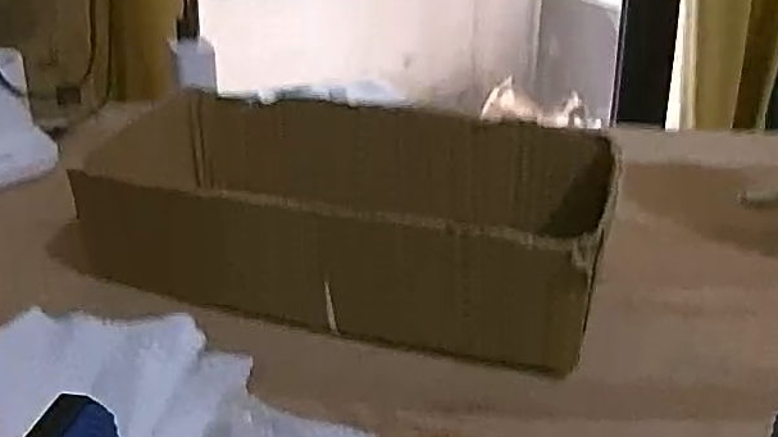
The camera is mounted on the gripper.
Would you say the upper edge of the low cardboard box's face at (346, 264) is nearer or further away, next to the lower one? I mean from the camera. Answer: Nearer
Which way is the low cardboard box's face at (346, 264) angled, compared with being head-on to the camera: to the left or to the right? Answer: Left
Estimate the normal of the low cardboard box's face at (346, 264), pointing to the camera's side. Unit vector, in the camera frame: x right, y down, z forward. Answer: x=-0.33, y=0.56, z=-0.76
